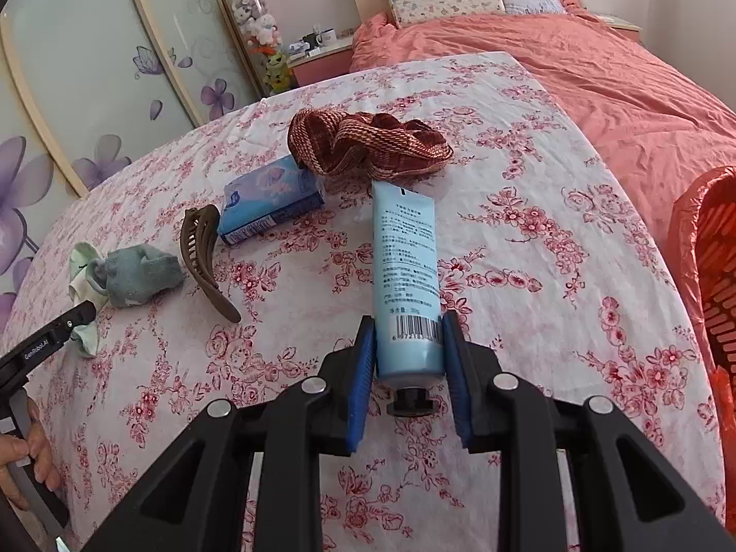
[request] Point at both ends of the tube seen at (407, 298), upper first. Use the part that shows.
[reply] (399, 179) and (415, 416)
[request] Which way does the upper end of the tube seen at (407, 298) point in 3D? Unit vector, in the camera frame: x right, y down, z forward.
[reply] x=0.01, y=-0.84, z=0.54
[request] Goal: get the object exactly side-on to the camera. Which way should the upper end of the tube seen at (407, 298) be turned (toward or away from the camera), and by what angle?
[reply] Turn it 33° toward the camera
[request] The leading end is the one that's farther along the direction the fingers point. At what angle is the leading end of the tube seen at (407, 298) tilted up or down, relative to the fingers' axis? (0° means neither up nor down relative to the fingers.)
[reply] 37° up
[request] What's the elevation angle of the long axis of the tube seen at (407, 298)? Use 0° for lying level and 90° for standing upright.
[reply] 2°
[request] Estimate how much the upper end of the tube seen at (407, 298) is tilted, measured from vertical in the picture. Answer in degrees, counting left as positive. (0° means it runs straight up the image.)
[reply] 4
